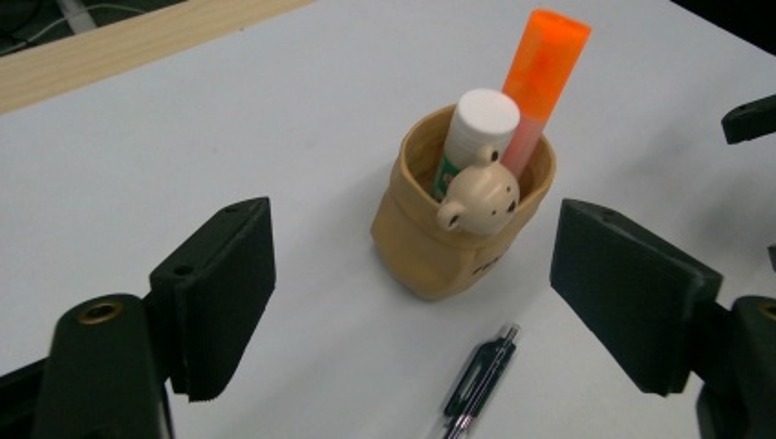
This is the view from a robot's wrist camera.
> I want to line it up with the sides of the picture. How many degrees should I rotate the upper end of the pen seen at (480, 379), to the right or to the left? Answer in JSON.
{"turn": "left", "degrees": 32}
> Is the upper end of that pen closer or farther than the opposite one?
farther
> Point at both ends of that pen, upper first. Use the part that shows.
(515, 324) and (443, 437)
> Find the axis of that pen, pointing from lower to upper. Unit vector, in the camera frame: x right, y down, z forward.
x=0.62, y=-0.66, z=0.43
